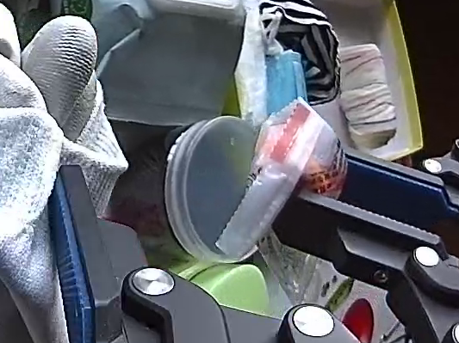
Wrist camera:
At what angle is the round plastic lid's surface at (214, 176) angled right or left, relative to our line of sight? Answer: 49 degrees right
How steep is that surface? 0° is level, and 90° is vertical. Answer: 4 degrees
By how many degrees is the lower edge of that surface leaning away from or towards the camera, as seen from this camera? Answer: 2 degrees towards
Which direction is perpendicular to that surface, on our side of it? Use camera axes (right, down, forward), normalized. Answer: [0.77, -0.04, -0.64]
